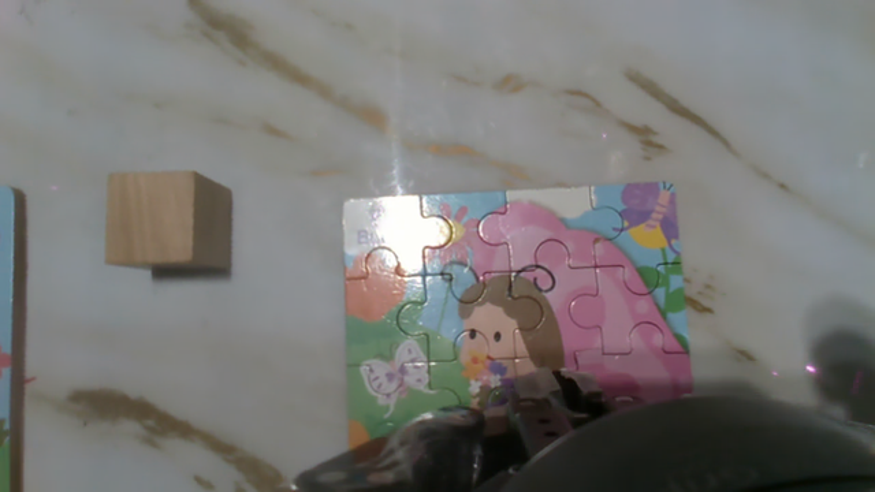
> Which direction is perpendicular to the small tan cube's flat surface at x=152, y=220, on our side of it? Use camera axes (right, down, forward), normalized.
[-0.05, -0.09, -0.99]
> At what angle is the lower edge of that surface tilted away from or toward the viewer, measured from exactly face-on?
8 degrees toward the viewer
